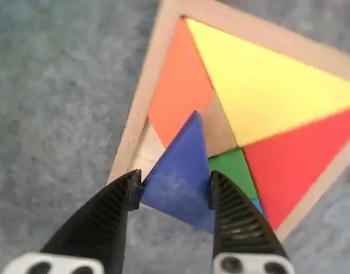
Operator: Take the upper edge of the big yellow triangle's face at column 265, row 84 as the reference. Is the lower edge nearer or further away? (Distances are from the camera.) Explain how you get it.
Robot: Normal (right, down, forward): x=0.06, y=0.48, z=-0.87
Result: further away
